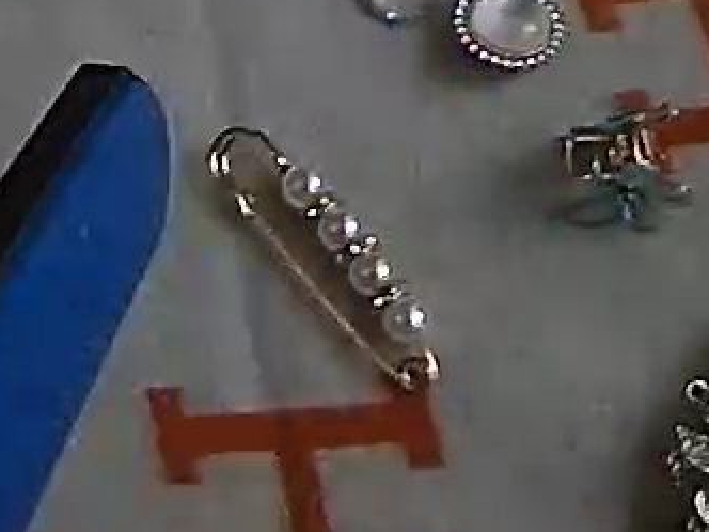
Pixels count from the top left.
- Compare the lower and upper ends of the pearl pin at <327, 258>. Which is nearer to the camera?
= lower
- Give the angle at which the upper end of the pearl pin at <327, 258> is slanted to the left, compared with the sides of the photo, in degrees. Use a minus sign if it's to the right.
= 40
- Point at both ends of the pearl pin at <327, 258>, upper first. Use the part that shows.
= <223, 130> and <434, 383>
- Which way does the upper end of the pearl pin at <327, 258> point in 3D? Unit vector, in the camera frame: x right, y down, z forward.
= (-0.62, -0.75, 0.24)
